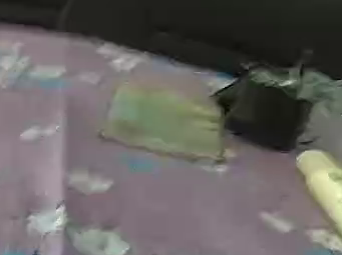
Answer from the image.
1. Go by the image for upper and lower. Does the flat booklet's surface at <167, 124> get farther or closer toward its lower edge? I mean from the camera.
closer
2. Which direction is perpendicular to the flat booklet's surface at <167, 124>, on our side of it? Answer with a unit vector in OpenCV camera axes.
[0.29, -0.88, -0.37]
